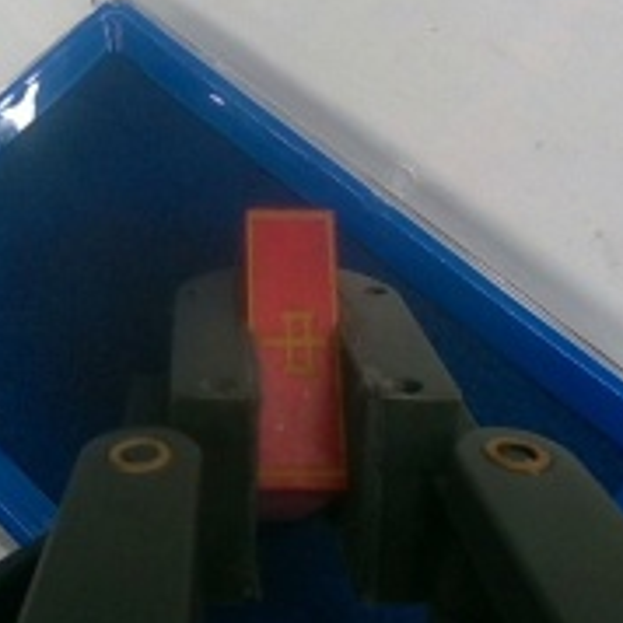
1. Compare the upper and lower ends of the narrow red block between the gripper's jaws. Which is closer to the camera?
lower
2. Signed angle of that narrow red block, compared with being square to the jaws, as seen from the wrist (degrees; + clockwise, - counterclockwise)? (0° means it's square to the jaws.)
-3
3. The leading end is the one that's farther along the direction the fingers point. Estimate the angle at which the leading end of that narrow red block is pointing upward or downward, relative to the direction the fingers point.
up by 53 degrees
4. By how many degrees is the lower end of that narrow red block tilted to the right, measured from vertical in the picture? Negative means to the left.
4
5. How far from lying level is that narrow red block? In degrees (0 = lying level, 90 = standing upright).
1 degree
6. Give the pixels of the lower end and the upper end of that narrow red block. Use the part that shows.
(307, 515) and (284, 209)
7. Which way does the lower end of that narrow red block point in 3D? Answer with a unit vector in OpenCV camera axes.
[0.08, 0.95, -0.30]
